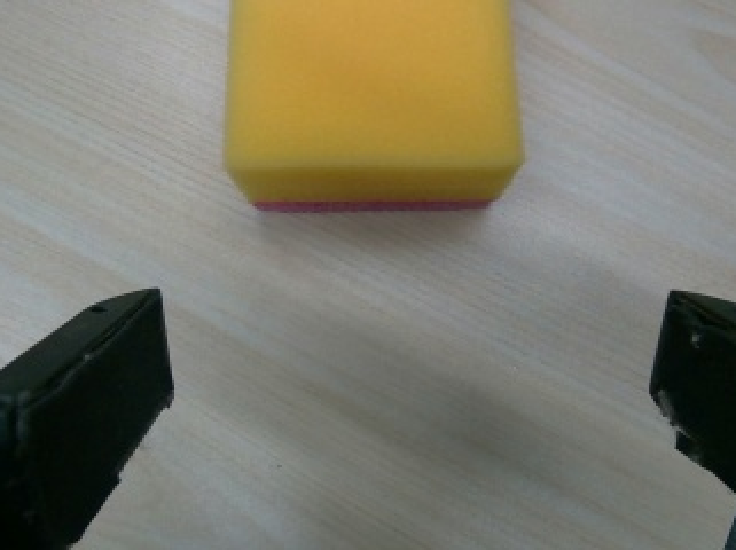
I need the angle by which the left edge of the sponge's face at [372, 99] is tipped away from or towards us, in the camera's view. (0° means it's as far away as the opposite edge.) 0°
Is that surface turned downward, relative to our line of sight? no
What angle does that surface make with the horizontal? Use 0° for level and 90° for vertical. 2°
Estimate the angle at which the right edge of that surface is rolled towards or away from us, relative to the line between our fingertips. 1° towards us
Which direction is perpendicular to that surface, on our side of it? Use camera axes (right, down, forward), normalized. (-0.01, -0.16, -0.99)
